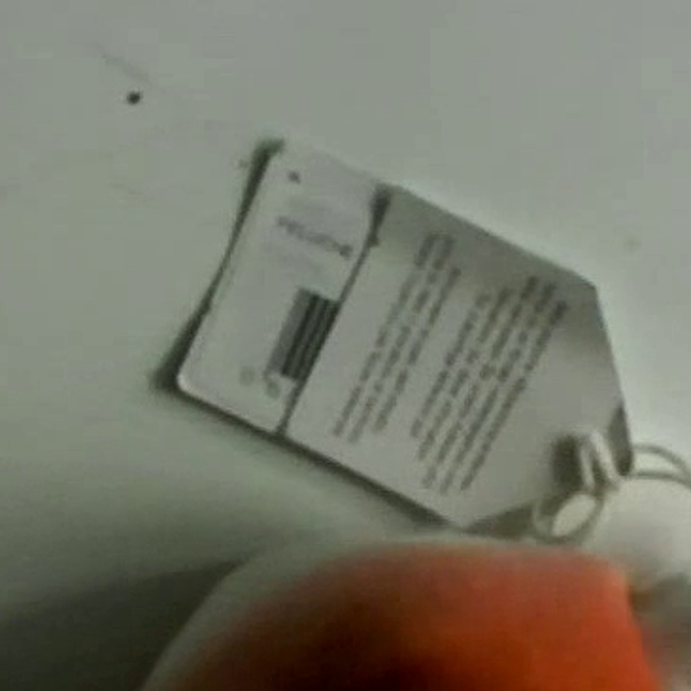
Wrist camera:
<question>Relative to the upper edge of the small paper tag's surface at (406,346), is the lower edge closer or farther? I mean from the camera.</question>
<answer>farther</answer>
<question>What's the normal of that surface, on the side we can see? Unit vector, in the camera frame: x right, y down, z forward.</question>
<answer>x=-0.14, y=0.16, z=-0.98</answer>
